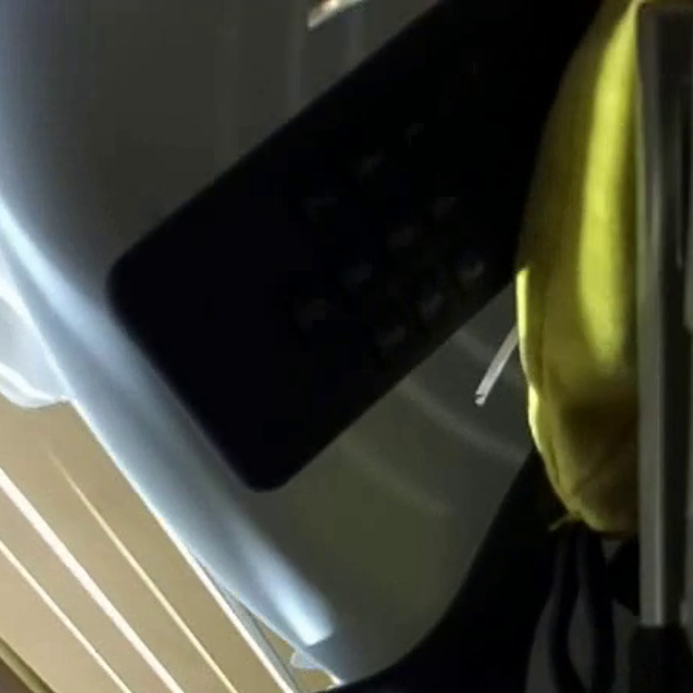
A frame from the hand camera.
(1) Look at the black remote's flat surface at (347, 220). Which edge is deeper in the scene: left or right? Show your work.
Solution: Normal (right, down, forward): (0.45, 0.20, -0.87)
Result: right
